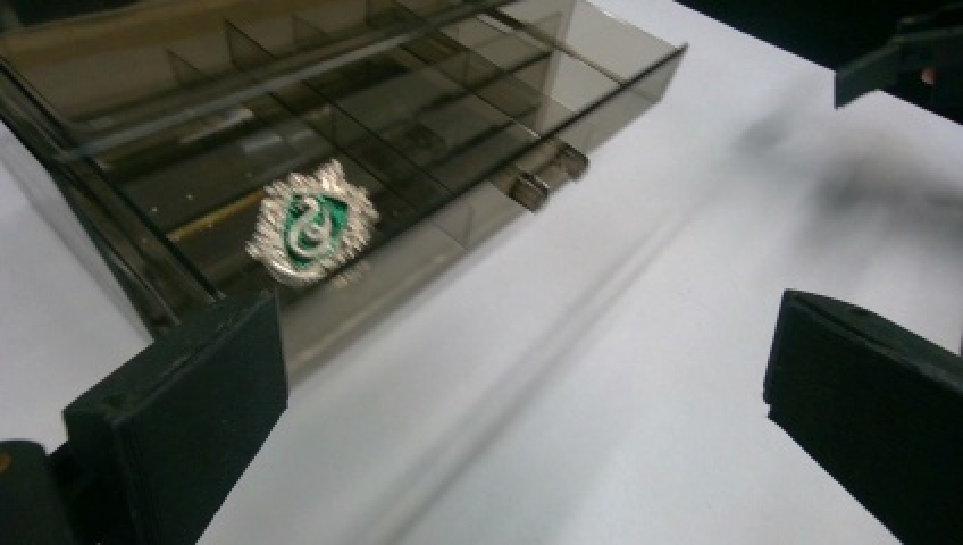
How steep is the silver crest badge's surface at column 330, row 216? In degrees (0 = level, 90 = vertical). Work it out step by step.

Normal (right, down, forward): (0.08, -0.26, -0.96)
Up: (0.16, -0.62, -0.77)
Result: 24°

